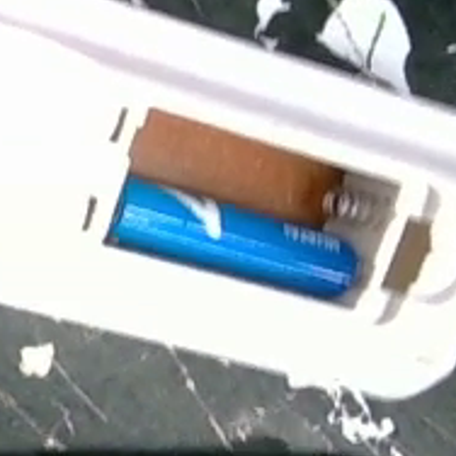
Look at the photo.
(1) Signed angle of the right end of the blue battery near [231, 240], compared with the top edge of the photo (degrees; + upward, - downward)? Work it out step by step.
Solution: Ends: right [355, 278]; left [117, 206]
Result: -17
